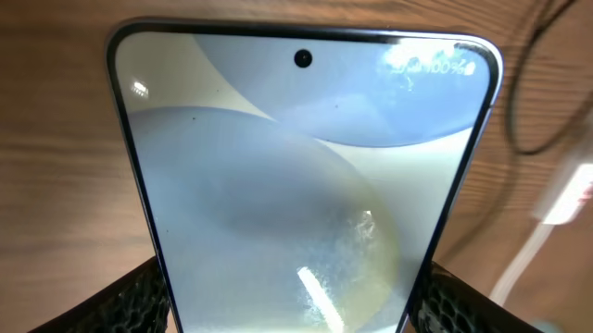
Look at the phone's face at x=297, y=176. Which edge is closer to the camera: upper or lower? Upper.
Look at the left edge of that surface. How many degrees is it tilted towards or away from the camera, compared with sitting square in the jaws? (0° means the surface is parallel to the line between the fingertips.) Away by 1 degree.
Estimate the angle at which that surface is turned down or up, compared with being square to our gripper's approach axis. Down by 3 degrees.
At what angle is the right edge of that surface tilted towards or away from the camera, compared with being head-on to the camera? Towards by 1 degree.
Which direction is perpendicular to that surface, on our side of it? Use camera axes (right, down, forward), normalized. [-0.02, 0.49, -0.87]
